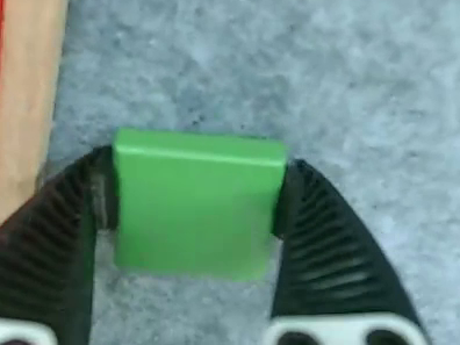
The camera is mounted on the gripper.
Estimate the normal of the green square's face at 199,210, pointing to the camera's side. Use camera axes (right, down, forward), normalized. x=0.02, y=0.64, z=-0.77
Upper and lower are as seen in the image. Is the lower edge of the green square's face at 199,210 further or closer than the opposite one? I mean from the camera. Further.
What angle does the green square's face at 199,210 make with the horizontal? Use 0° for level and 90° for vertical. 3°.
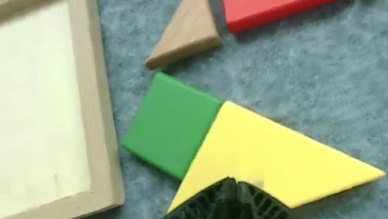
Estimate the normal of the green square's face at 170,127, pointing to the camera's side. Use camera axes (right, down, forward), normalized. x=-0.38, y=-0.24, z=-0.89
